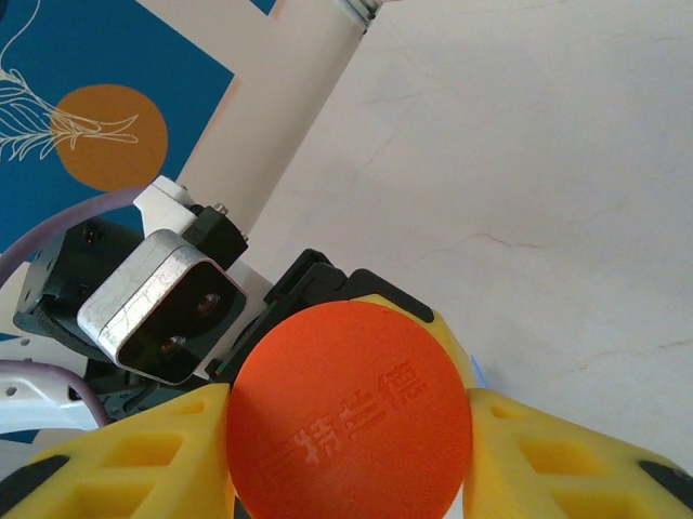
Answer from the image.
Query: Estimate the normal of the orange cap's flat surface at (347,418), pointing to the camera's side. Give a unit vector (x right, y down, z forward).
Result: x=-0.04, y=-0.40, z=-0.91
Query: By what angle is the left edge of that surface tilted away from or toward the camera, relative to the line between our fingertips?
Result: 2° away.
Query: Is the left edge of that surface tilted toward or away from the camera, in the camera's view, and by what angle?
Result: 2° away.
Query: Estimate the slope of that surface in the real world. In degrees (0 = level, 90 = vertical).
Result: 39°.
